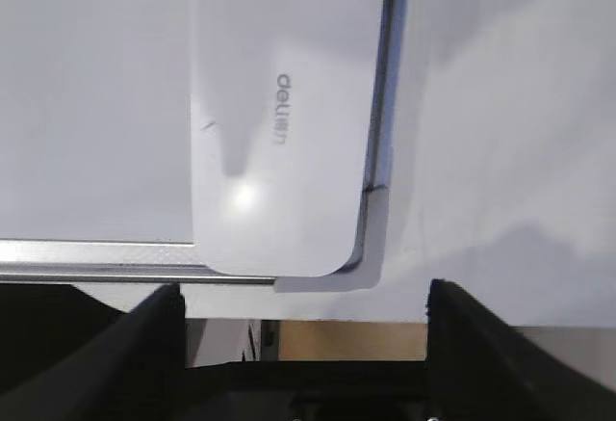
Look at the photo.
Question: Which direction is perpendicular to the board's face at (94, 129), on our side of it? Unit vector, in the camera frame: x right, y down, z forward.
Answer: (0.06, 0.26, -0.96)

